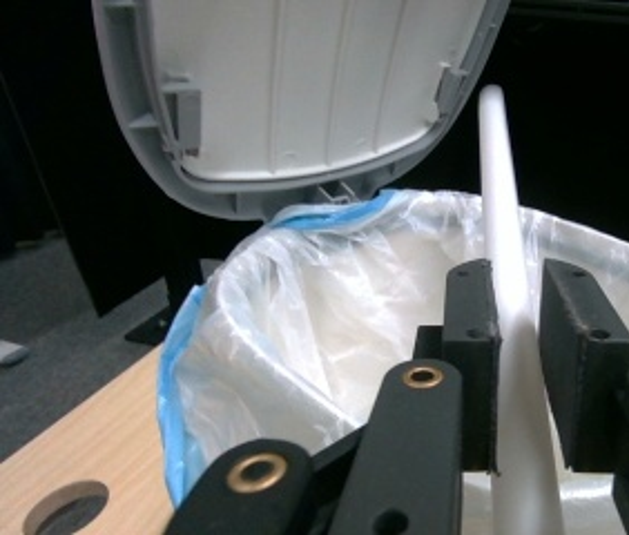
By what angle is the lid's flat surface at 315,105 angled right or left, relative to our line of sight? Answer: right by 39°
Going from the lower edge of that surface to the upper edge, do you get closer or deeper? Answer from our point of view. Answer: closer
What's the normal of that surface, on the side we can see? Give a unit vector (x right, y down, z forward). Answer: (0.60, 0.55, -0.59)
